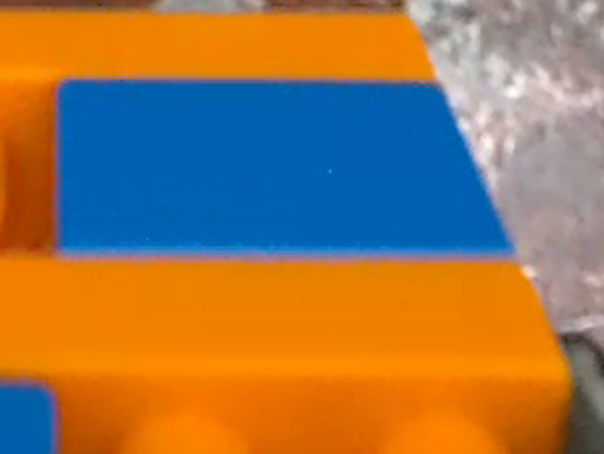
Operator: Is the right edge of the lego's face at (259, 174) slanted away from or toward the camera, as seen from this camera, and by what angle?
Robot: 4 degrees away from the camera
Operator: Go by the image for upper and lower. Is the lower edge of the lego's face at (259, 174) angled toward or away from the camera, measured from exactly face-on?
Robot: toward the camera
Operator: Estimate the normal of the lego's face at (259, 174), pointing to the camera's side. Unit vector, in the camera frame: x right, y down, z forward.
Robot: (0.07, -0.75, -0.66)
